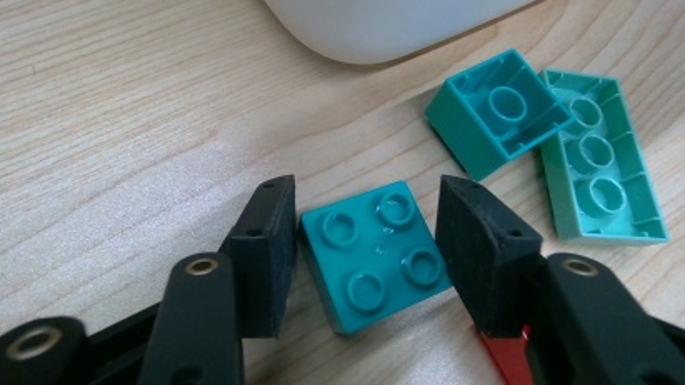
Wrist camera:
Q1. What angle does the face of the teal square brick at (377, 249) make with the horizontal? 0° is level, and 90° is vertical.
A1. 1 deg

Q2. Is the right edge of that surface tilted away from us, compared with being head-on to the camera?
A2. Yes

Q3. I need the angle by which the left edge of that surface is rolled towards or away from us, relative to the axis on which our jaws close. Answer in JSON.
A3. {"direction": "towards", "degrees": 10}

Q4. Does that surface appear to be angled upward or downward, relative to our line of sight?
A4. Up

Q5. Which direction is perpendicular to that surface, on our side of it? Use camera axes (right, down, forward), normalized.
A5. (0.19, -0.35, -0.92)

